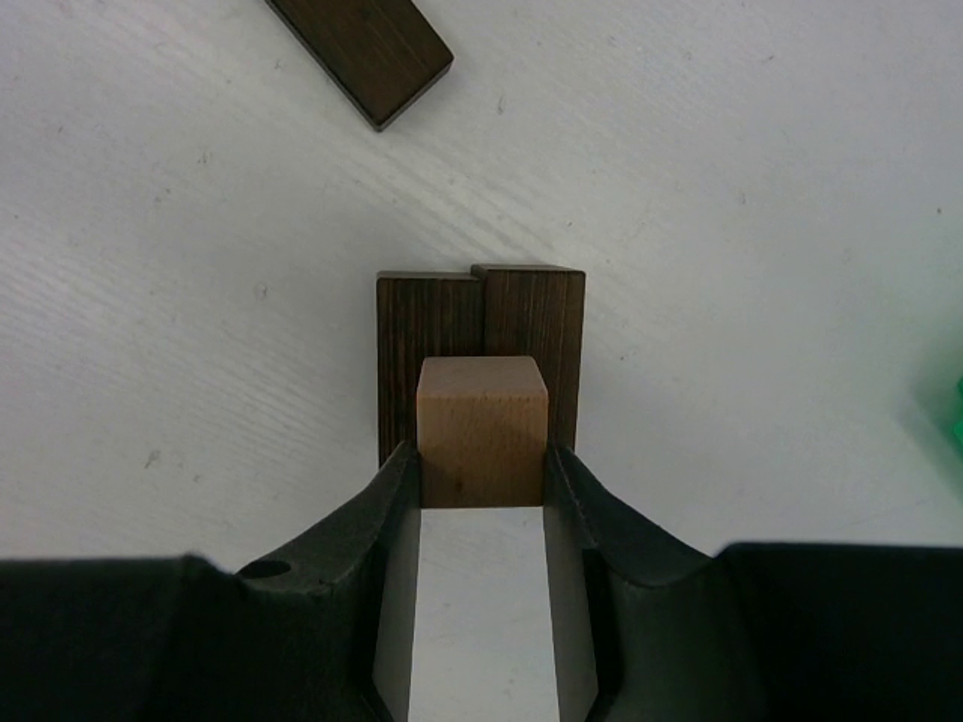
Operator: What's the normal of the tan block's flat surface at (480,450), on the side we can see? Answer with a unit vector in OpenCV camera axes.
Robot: (0.04, 0.23, -0.97)
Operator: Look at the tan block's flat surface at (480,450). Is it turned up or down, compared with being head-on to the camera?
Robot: Down
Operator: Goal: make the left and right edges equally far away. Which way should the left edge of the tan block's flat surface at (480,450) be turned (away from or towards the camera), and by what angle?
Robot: Turn it 2° away from the camera
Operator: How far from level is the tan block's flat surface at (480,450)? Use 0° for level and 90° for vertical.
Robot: 7°
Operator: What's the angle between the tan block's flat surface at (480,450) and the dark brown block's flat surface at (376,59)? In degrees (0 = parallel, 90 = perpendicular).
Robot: 7°
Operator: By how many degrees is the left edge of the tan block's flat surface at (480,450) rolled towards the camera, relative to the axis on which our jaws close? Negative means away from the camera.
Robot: 3
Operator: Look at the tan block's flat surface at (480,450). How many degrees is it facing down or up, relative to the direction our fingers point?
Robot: 36° up
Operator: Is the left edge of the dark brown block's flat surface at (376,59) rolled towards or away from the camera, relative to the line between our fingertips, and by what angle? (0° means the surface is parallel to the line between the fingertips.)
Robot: 10° towards the camera
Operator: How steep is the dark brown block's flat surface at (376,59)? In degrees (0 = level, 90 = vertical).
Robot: 0°
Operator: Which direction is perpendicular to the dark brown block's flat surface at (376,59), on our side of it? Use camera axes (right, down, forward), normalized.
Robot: (0.15, 0.19, -0.97)
